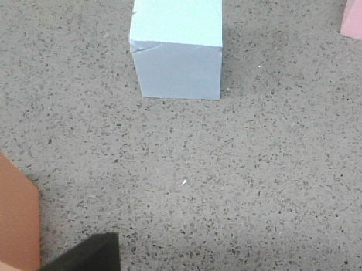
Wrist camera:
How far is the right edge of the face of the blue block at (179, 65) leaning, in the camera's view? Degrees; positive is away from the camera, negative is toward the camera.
-5

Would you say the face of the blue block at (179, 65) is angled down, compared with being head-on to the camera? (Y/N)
Y

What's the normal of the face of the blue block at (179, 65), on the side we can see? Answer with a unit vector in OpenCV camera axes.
(-0.04, 0.87, -0.50)

